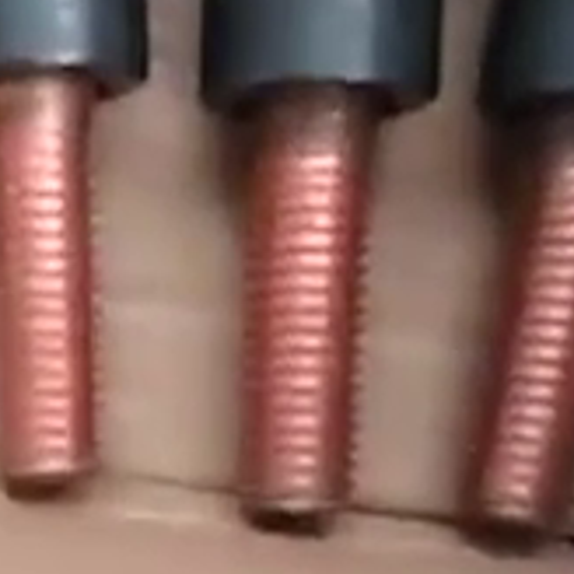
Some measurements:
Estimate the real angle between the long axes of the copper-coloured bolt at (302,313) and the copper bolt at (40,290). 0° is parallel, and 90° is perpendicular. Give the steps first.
Ends: upper (311,85); lower (292,529)
Axis, lower to upper (right, down, forward): [0.02, -1.00, -0.01]
Other ends: upper (30,75); lower (50,494)
Other axis, lower to upper: [-0.04, -1.00, -0.01]
Result: 3°

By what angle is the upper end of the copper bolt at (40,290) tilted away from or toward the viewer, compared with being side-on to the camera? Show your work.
Ends: upper (30,75); lower (50,494)
Axis, lower to upper (right, down, forward): [-0.04, -1.00, -0.01]
Result: 0°

